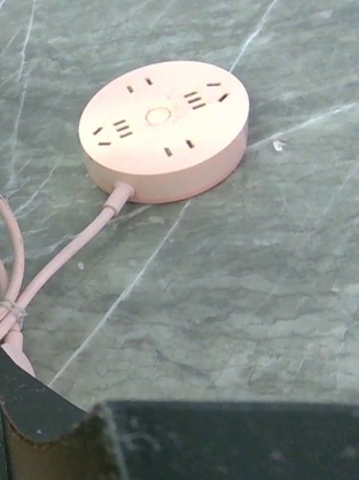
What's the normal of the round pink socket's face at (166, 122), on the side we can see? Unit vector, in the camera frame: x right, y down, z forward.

(-0.02, -0.54, -0.84)

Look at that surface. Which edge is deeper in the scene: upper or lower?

The upper edge.

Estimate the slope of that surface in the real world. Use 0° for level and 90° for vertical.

2°.

